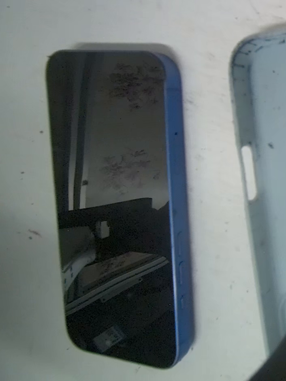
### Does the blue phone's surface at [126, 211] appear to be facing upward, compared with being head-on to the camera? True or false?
False.

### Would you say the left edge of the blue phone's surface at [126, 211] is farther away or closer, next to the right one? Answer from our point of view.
Farther away.

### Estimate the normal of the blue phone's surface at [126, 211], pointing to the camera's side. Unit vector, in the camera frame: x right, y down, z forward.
(-0.78, 0.24, -0.57)

